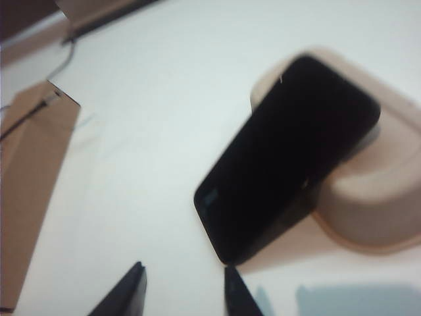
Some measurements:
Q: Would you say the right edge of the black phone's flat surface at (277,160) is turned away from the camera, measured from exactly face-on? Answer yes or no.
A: No.
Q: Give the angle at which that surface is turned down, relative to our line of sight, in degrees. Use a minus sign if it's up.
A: -7
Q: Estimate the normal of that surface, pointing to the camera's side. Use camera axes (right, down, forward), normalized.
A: x=-0.74, y=-0.10, z=-0.67
